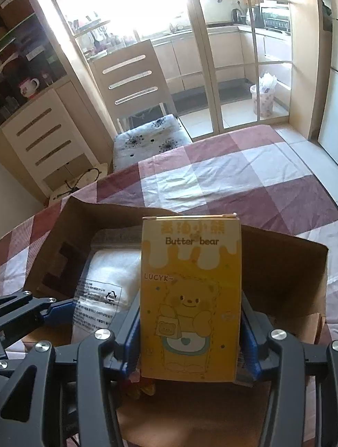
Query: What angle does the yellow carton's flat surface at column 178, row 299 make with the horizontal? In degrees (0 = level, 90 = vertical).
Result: 18 degrees
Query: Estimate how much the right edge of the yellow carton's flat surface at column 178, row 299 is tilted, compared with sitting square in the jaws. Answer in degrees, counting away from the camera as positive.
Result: -8
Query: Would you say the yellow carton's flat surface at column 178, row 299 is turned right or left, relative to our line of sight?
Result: left
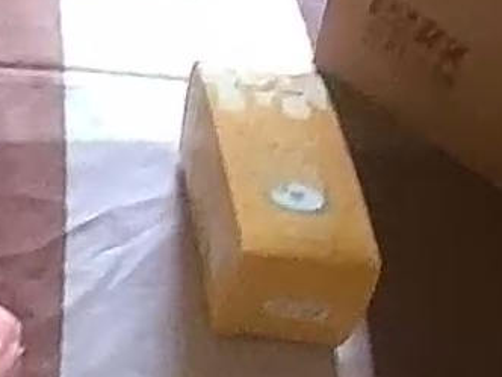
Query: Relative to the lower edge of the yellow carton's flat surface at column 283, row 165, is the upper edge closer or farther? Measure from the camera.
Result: farther
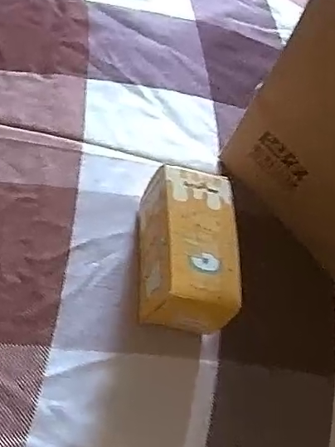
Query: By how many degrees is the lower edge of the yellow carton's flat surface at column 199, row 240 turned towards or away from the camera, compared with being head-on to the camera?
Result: 29 degrees towards
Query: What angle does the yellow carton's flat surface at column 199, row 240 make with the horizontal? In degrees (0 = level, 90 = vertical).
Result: 1 degree
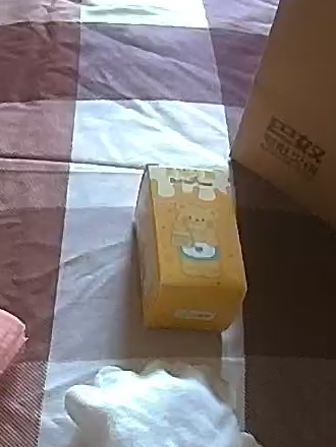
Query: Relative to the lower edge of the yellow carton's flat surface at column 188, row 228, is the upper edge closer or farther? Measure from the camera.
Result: farther
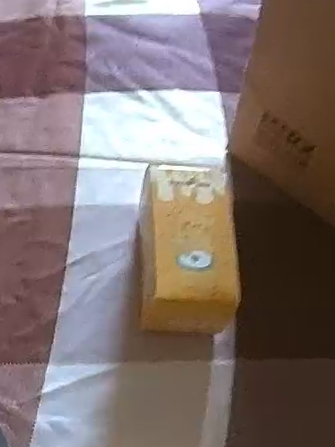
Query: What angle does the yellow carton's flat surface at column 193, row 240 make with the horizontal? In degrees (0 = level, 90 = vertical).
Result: 1 degree
